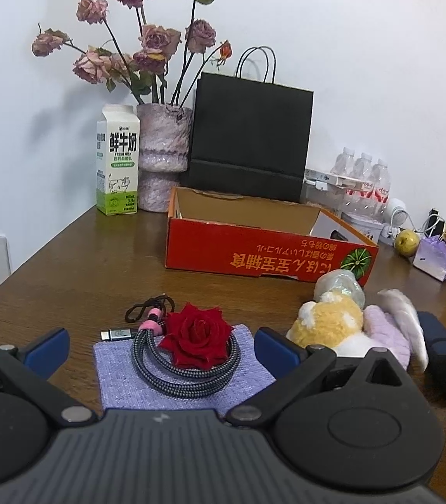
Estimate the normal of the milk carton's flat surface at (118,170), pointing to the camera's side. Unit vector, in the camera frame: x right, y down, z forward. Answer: x=0.62, y=0.37, z=-0.69
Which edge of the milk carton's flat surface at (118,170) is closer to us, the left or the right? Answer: Left.
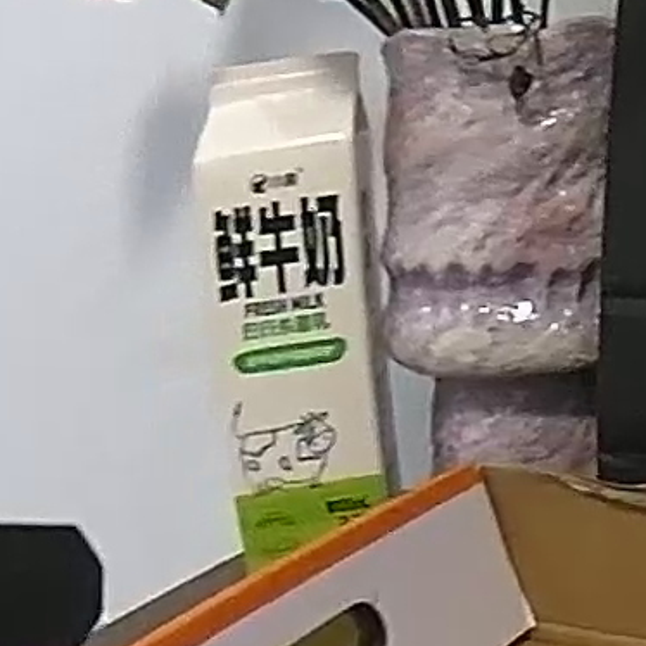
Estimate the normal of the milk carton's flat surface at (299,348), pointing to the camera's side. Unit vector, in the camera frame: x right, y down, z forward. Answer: x=-0.15, y=0.16, z=-0.98
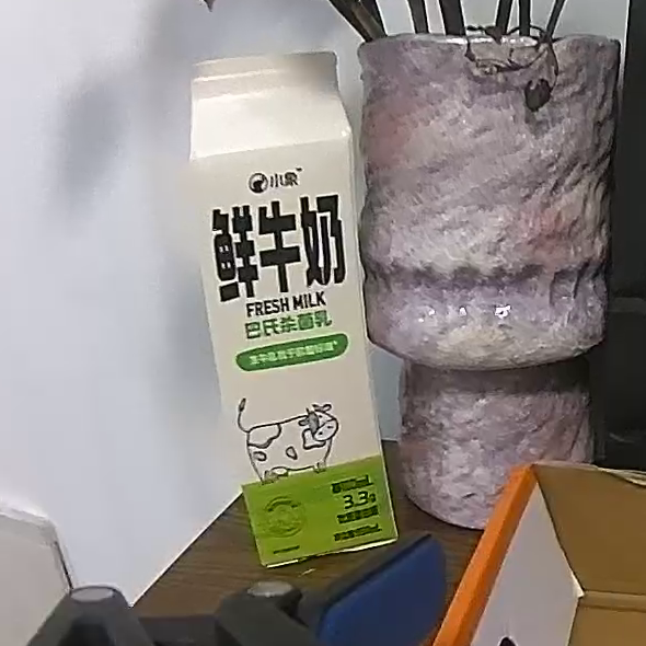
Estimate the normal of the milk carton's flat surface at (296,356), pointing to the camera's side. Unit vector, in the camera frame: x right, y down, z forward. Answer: x=0.12, y=0.28, z=-0.95
